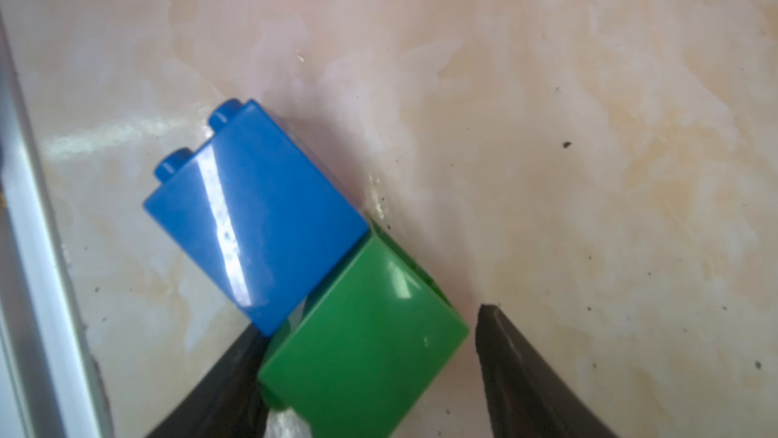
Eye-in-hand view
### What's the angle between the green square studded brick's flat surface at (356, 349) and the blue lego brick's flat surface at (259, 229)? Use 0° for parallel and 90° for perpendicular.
1°

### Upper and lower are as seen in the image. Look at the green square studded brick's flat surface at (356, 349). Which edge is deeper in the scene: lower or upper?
lower

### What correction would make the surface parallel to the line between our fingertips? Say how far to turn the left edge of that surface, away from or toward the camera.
turn it 8° away from the camera

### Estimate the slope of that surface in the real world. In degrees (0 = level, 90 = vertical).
3°

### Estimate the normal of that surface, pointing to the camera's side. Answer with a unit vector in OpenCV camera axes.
[0.17, 0.22, -0.96]

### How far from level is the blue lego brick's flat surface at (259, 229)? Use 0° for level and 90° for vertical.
3°

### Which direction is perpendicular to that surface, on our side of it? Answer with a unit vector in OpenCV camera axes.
[0.16, 0.21, -0.96]

